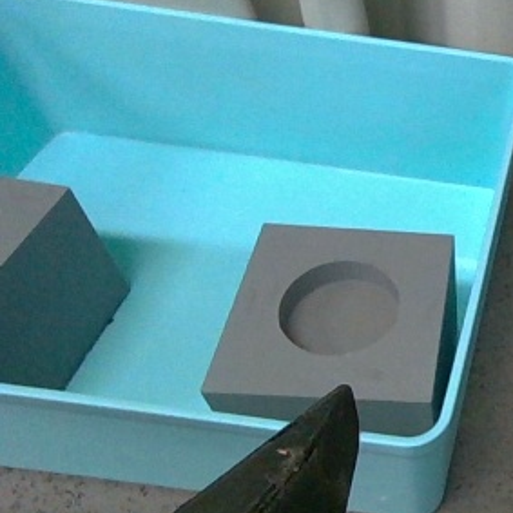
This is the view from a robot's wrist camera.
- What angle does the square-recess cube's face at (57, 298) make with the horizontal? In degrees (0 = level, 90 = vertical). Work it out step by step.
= Normal (right, down, forward): x=0.90, y=0.16, z=-0.41
Up: x=-0.21, y=-0.64, z=-0.73
Result: 89°
